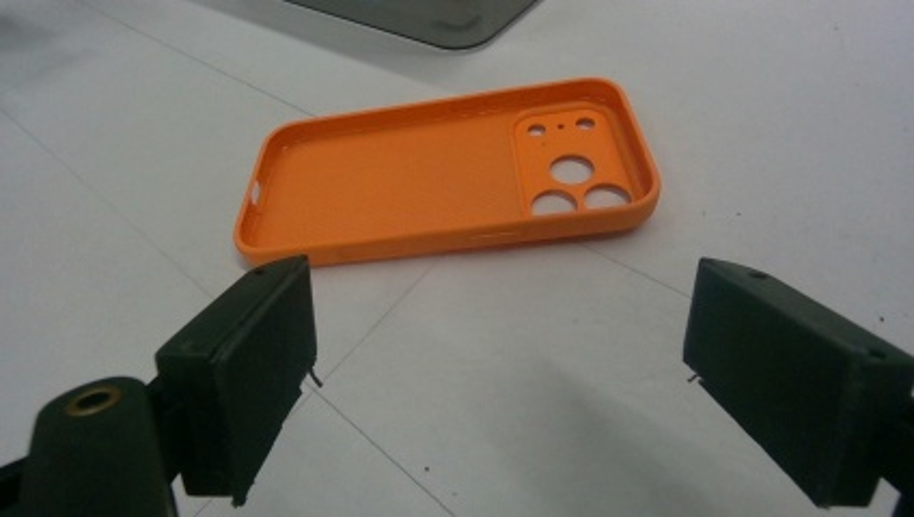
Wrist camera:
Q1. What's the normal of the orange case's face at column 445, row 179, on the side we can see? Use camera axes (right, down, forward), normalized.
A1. x=-0.13, y=-0.56, z=-0.82

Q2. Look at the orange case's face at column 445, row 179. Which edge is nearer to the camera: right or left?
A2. Right

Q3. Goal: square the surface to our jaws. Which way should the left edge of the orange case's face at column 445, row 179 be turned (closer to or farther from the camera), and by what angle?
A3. Turn it closer to the camera by 8 degrees

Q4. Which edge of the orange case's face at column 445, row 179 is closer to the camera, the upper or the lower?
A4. Lower

